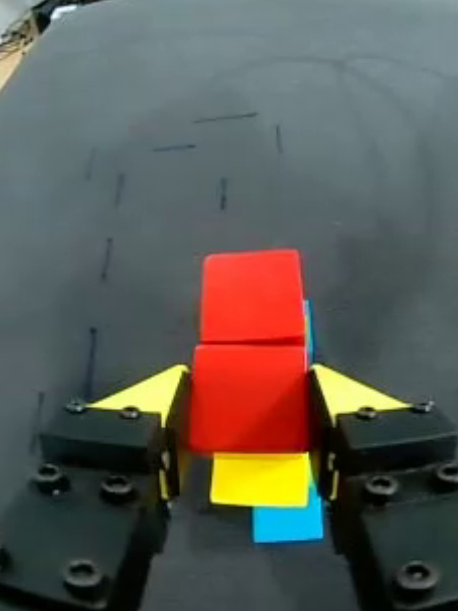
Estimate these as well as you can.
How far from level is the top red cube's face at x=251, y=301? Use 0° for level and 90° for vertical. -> 1°
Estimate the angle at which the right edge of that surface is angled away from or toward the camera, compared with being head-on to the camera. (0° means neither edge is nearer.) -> 6° toward the camera
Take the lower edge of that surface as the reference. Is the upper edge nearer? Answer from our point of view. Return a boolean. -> false
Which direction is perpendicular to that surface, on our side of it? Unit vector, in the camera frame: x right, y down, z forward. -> x=-0.14, y=-0.44, z=-0.88
